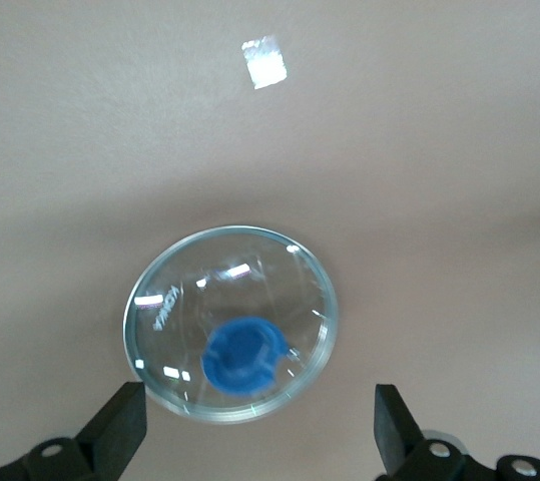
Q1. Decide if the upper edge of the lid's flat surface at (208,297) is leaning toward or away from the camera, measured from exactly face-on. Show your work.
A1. Normal (right, down, forward): [0.20, 0.23, -0.95]
Result: Toward.

